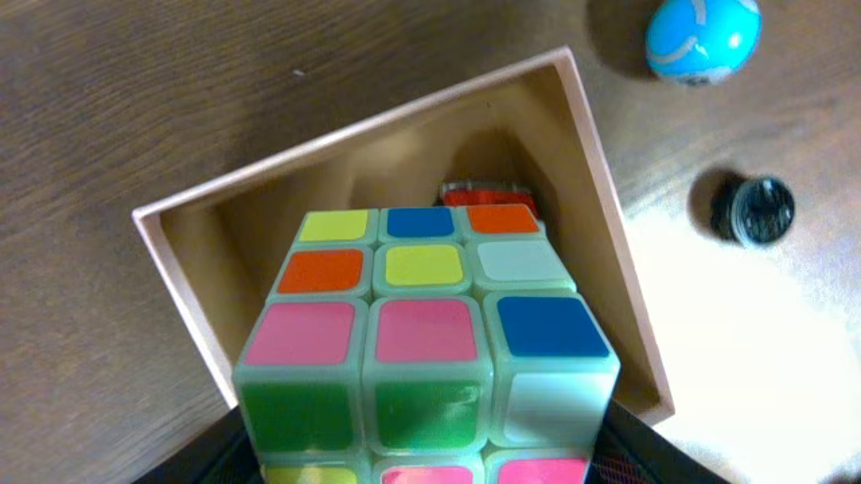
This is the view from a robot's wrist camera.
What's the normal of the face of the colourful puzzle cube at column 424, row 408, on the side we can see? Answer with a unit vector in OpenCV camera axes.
x=0.02, y=0.46, z=-0.89
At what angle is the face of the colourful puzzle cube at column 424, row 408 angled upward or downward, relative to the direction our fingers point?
1 degree down
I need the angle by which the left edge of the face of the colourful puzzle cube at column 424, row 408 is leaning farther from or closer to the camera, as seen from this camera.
1 degree closer
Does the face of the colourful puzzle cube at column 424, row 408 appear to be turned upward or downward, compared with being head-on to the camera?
Down
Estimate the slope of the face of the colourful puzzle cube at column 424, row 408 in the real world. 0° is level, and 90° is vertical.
22 degrees
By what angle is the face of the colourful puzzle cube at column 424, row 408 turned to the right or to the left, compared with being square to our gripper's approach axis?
2 degrees right
